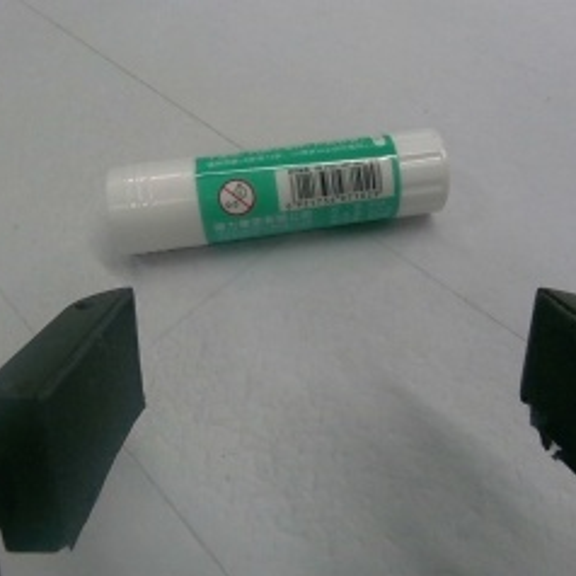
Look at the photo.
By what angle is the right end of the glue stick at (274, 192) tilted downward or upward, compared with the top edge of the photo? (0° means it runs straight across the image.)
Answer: 7 deg up
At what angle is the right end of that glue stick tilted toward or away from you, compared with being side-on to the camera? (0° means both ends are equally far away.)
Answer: 3 deg away
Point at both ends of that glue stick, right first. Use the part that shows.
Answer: (447, 171) and (102, 215)
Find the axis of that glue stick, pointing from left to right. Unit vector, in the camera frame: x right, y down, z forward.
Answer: (0.99, -0.13, 0.04)
